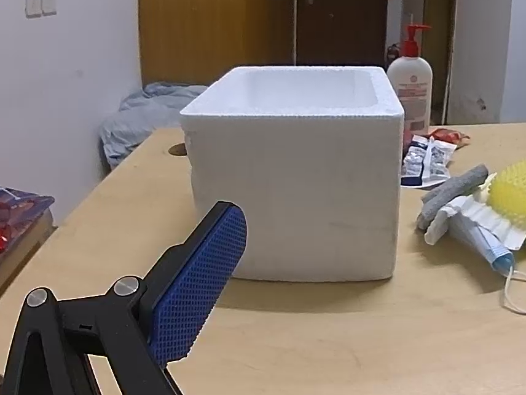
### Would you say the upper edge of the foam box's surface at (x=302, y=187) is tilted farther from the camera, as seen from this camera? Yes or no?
no

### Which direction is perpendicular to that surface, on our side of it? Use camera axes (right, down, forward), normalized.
[-0.07, 0.50, -0.86]

